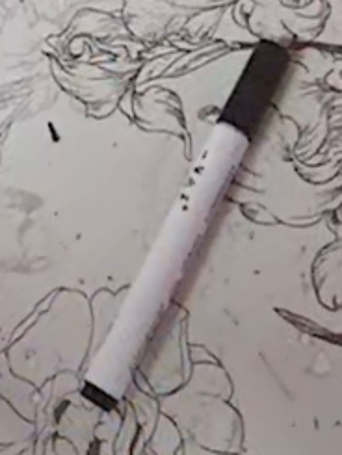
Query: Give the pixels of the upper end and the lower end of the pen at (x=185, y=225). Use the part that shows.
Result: (x=279, y=44) and (x=91, y=408)
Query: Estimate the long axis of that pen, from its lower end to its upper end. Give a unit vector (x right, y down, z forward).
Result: (0.48, -0.86, 0.20)
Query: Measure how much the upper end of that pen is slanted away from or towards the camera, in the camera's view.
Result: away by 12°
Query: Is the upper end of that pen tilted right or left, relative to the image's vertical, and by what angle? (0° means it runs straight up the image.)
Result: right by 27°
